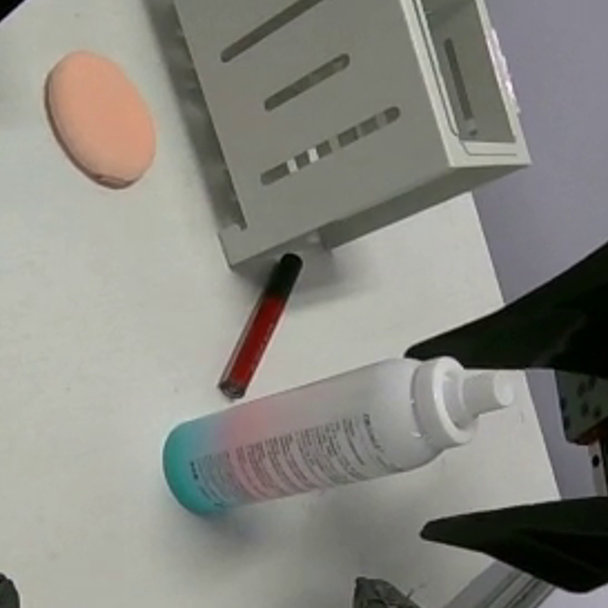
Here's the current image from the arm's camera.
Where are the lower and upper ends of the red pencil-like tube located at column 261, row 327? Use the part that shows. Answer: column 227, row 397 and column 295, row 255
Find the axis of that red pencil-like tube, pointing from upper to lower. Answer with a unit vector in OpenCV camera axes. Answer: x=-0.29, y=0.65, z=-0.71
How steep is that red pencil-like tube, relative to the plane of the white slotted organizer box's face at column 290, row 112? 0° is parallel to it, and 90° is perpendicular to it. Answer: 56°.
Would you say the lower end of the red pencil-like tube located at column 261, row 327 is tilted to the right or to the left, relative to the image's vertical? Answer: To the left.
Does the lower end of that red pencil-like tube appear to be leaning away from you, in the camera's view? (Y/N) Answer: N
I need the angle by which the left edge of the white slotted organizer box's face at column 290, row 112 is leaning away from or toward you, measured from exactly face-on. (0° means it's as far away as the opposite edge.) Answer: Away from me by 32°.
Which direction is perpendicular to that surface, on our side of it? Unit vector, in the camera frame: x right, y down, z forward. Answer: x=-0.52, y=0.12, z=-0.85
